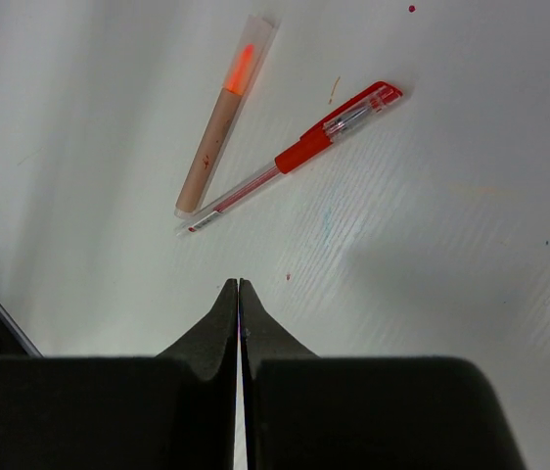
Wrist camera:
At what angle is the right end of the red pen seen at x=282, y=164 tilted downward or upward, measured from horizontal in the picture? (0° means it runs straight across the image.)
up by 34 deg
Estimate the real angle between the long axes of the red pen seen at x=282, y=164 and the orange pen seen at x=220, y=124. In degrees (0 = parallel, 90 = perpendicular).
35 deg
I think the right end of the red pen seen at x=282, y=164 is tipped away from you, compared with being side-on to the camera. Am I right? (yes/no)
no
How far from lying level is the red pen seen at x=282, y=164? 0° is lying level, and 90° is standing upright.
3 deg
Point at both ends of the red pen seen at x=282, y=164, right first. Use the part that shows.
x=397, y=85 and x=179, y=235
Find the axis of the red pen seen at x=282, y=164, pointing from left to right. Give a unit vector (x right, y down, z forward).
x=0.75, y=-0.42, z=-0.51
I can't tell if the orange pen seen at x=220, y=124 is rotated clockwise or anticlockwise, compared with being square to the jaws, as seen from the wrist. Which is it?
clockwise
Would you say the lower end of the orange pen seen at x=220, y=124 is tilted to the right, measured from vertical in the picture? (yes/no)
no
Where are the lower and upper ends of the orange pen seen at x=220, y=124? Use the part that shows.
x=182, y=217 and x=262, y=19
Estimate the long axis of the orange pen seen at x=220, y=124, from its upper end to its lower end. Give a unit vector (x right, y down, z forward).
x=-0.42, y=0.87, z=0.26
